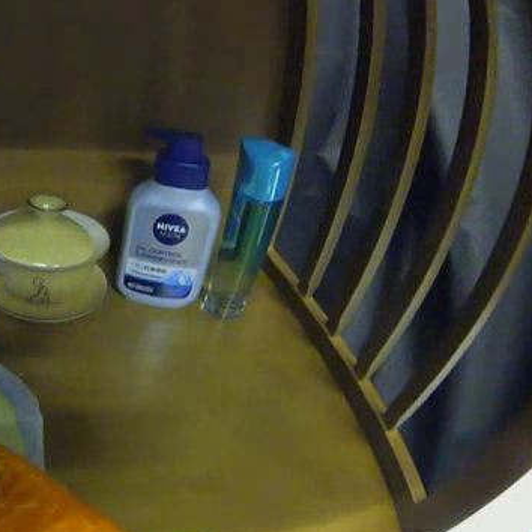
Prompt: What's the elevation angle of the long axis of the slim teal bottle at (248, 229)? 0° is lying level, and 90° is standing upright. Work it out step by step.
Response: Ends: upper (271, 140); lower (217, 316)
Axis, lower to upper (right, down, forward): x=0.29, y=-0.81, z=-0.51
Up: x=0.28, y=-0.82, z=-0.50
Result: 89°

